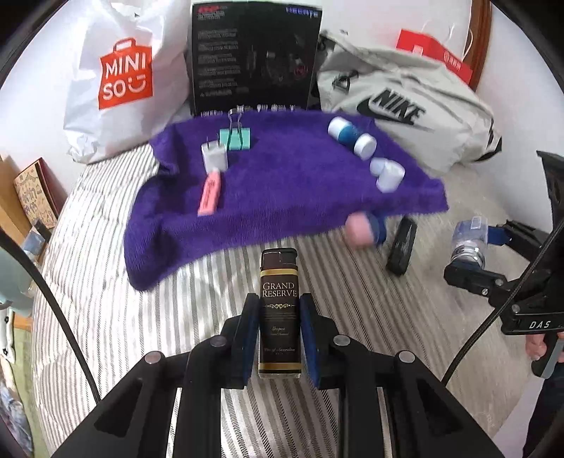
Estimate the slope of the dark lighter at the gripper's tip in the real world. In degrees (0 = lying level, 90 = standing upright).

2 degrees

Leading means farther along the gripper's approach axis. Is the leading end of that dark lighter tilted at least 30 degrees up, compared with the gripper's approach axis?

yes

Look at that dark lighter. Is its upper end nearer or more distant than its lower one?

more distant

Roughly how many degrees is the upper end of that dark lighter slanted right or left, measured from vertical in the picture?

0 degrees

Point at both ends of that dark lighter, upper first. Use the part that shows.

column 278, row 247 and column 279, row 377

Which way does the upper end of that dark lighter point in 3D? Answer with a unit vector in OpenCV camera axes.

(-0.01, -0.80, 0.60)

